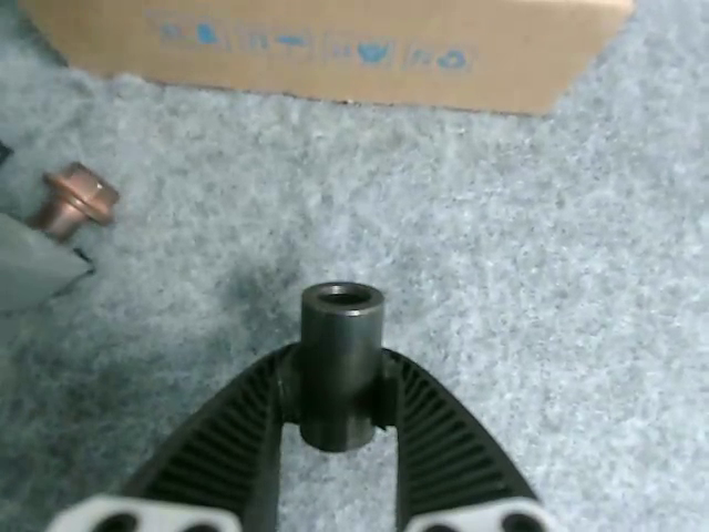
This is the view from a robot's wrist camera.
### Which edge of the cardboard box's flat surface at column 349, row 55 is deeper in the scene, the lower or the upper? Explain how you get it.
Normal (right, down, forward): x=-0.04, y=0.97, z=-0.24
Result: Lower

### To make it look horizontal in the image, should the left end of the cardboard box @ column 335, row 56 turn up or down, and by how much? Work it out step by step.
Ends: left column 29, row 45; right column 621, row 68
Result: Turn it 2° down

